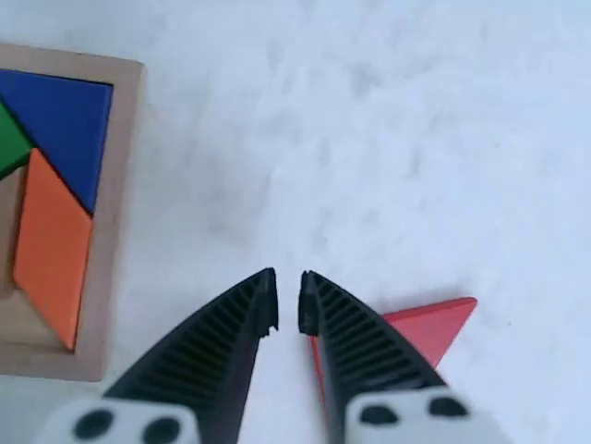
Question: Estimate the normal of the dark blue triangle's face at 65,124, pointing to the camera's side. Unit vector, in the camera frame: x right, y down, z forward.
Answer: [0.04, 0.02, -1.00]

